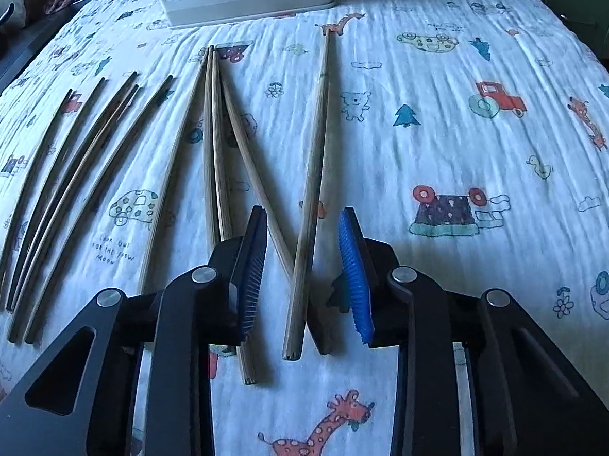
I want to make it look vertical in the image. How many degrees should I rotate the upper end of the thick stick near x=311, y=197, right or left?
Turn it 6 degrees left
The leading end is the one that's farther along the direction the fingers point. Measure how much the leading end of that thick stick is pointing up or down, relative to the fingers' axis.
34 degrees up
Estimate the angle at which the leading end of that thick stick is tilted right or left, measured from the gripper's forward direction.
8 degrees right
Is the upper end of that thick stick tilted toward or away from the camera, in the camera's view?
Away from the camera
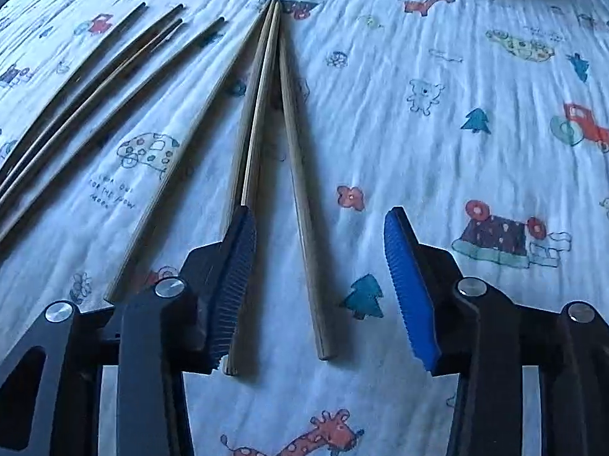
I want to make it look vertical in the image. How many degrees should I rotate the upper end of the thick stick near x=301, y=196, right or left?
Turn it 8 degrees right
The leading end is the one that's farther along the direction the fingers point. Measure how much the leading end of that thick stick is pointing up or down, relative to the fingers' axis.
33 degrees up
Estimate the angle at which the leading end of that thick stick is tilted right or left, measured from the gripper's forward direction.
9 degrees left
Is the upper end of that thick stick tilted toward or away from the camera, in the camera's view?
Away from the camera
